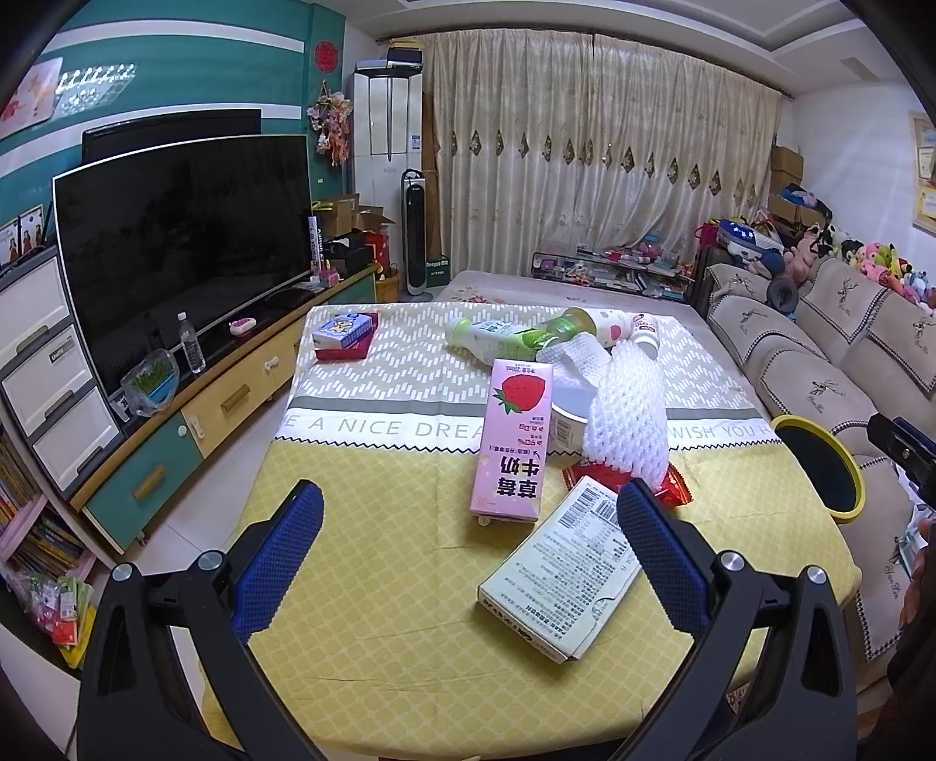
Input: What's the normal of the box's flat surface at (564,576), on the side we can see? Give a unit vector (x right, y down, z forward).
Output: [-0.02, -0.79, -0.61]
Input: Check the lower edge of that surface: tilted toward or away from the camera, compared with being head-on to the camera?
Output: toward
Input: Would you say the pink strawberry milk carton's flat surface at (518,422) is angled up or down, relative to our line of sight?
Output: up
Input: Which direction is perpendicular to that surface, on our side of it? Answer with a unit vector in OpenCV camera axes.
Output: [-0.11, -0.44, -0.89]
